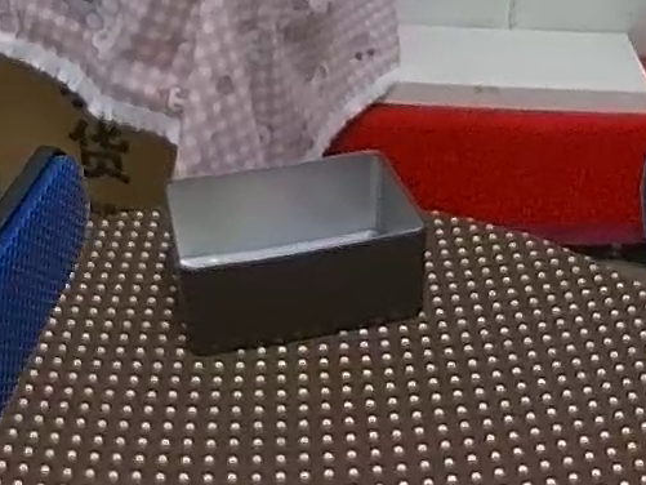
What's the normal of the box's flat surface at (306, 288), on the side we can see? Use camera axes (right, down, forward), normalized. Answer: (0.27, 0.56, -0.78)
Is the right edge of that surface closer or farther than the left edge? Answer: farther
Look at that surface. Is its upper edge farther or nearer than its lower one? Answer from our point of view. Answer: nearer
